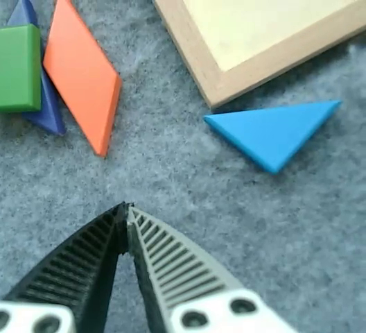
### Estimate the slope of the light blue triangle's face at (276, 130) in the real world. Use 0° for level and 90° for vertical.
2 degrees

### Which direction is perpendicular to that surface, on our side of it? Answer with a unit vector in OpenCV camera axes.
(-0.10, -0.06, -0.99)

